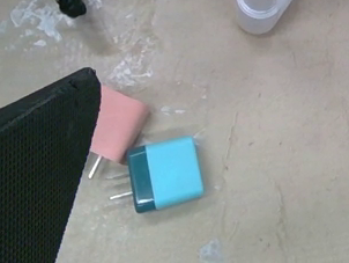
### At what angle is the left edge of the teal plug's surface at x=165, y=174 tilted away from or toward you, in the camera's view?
Away by 3 degrees

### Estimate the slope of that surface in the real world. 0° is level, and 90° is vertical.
3 degrees

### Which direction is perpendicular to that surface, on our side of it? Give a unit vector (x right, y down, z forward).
(-0.03, -0.15, -0.99)

